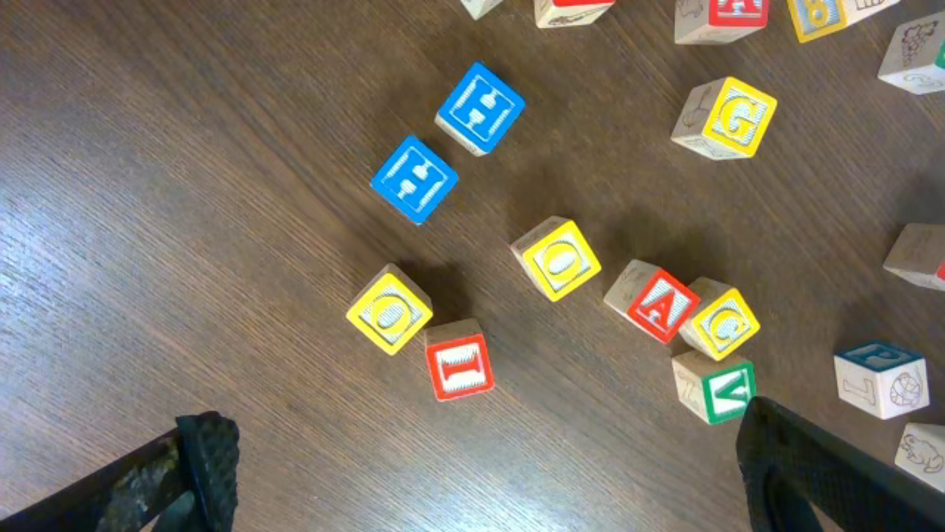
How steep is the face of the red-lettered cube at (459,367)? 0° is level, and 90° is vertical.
1°

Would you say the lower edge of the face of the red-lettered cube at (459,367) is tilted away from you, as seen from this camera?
yes

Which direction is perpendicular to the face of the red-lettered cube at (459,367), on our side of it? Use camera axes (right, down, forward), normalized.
(0.11, 0.16, -0.98)

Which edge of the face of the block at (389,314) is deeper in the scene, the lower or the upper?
lower

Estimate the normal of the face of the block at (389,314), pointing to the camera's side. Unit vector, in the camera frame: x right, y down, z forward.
(0.12, 0.15, -0.98)

